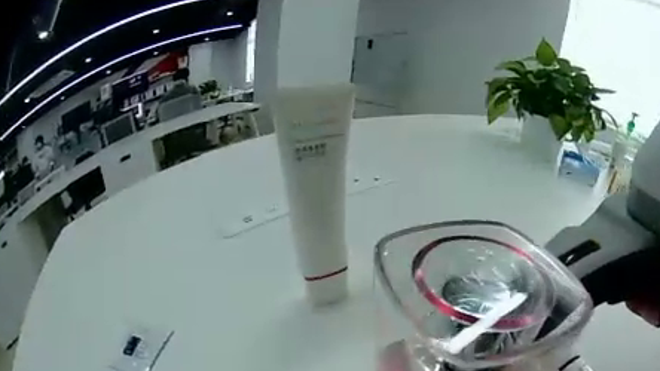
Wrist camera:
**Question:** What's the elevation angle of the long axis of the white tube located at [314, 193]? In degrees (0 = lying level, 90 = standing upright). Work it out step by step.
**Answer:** Ends: upper [310, 84]; lower [327, 303]
Axis, lower to upper (right, down, forward): x=-0.07, y=-0.94, z=-0.32
Up: x=-0.06, y=-0.93, z=-0.36
Result: 87 deg

